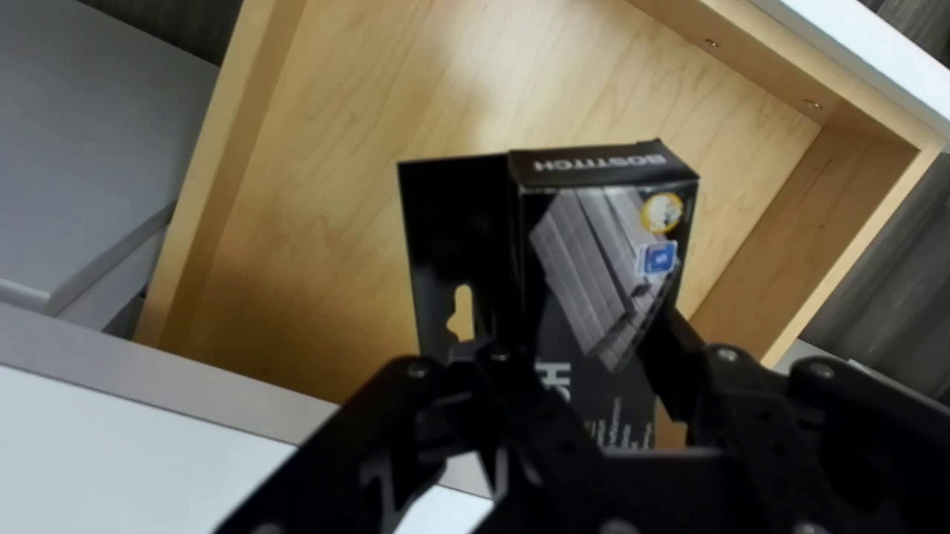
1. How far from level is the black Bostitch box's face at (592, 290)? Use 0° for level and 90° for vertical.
7 degrees.
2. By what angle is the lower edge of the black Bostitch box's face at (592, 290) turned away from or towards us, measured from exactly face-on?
Away by 32 degrees.
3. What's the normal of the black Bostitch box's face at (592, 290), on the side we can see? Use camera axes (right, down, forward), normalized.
(0.06, 0.48, -0.88)
